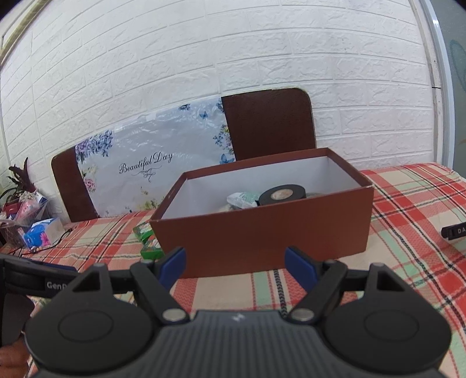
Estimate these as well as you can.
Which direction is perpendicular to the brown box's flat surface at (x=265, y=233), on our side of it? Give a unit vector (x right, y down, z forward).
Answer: x=-0.05, y=0.45, z=-0.89
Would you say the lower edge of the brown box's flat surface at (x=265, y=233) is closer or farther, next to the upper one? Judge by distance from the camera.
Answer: farther
